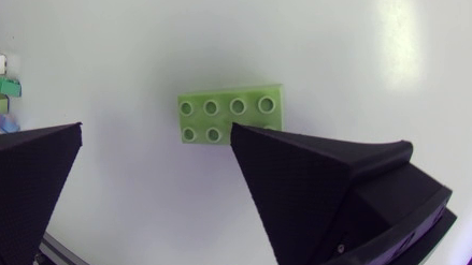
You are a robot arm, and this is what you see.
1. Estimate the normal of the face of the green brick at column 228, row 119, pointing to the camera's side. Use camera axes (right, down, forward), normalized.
[-0.30, 0.30, -0.91]
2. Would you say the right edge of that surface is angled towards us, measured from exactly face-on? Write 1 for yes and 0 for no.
1
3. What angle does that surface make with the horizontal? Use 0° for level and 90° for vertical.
1 degree.
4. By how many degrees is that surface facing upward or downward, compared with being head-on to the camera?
15 degrees down.
